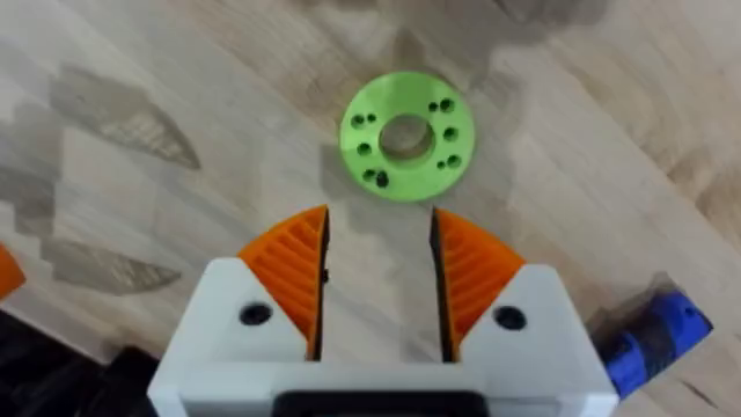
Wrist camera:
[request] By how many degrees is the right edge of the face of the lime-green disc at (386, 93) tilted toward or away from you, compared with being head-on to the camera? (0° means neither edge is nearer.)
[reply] 0°.
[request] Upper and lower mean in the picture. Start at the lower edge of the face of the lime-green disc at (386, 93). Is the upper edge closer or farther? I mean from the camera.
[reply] Closer.
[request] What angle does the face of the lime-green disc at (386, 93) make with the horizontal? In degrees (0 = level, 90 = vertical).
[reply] 1°.
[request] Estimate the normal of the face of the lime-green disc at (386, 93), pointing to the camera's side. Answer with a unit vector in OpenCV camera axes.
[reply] [-0.03, 0.41, -0.91]
